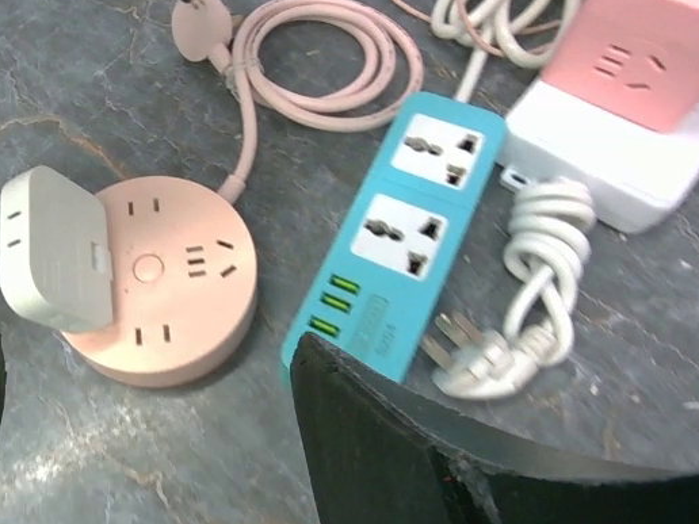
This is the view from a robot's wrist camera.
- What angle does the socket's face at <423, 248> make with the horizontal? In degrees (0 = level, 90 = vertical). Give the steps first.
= Normal (right, down, forward): [0.13, -0.41, -0.90]
Up: [0.14, -0.41, -0.90]
Result: 1°
